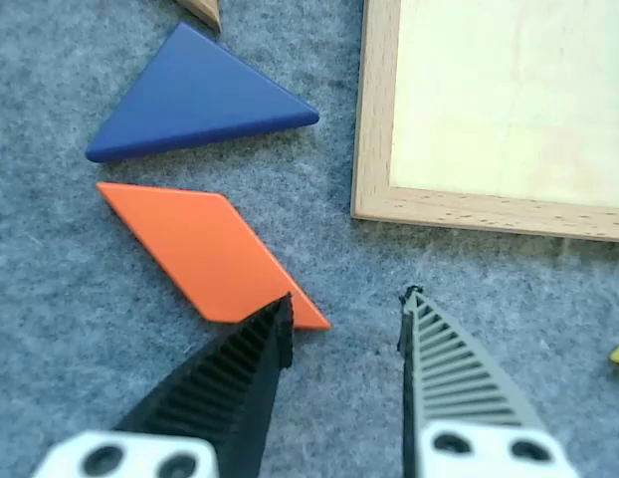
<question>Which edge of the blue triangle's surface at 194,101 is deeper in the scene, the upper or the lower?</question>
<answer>upper</answer>
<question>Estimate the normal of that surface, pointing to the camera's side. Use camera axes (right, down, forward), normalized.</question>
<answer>(0.06, -0.08, -1.00)</answer>
